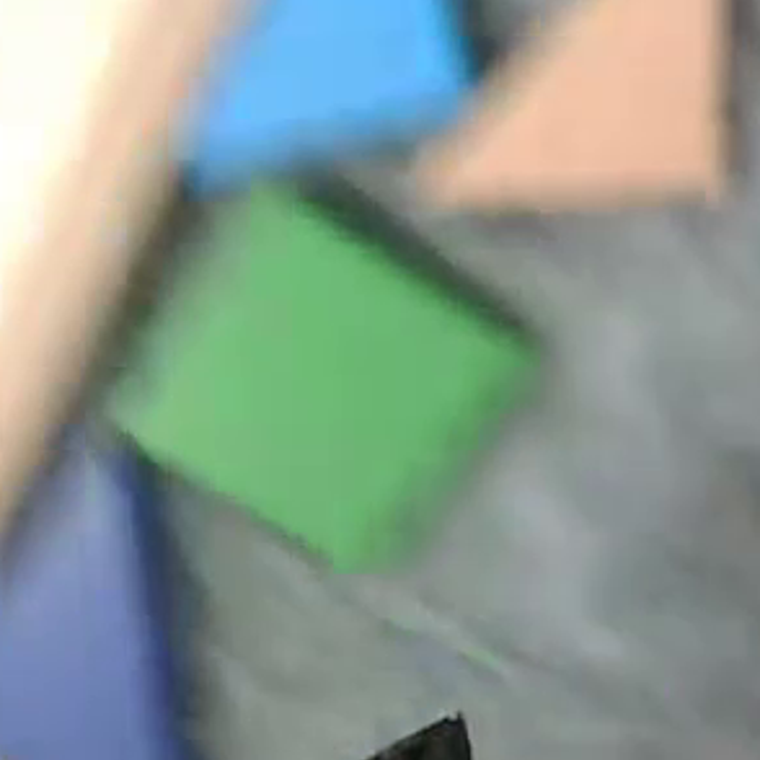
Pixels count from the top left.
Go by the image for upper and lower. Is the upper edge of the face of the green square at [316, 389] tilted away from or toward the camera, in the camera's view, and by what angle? Toward by 14°
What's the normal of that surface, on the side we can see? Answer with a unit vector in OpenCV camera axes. [-0.12, 0.24, -0.96]
